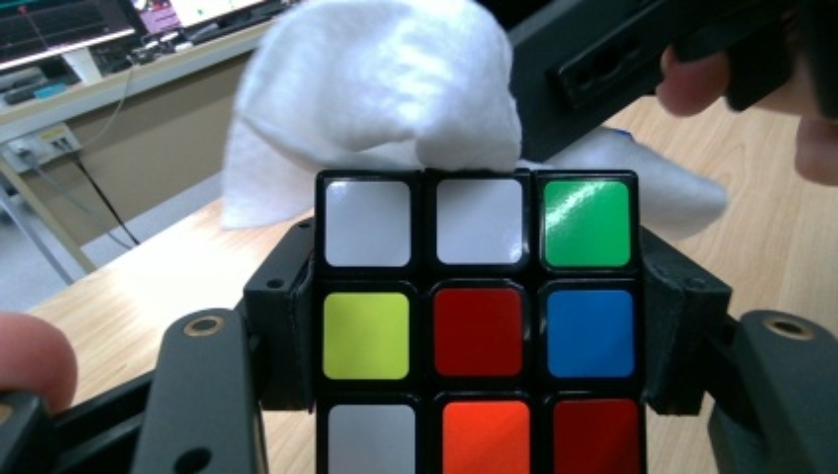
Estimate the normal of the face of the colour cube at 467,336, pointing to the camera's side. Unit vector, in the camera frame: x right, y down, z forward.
(-0.05, -0.06, -1.00)
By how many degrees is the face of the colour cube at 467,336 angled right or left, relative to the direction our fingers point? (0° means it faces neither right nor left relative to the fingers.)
3 degrees left.
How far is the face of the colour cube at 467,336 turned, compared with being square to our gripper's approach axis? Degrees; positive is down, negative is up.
-21
